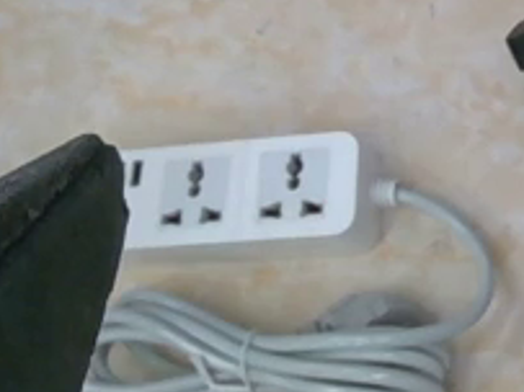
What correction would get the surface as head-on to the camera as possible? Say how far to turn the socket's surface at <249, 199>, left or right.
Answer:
Turn it 27° right
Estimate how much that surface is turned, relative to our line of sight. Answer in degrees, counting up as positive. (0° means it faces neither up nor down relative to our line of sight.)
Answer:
17
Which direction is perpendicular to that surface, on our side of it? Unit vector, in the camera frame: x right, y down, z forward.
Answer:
x=-0.43, y=-0.27, z=-0.86
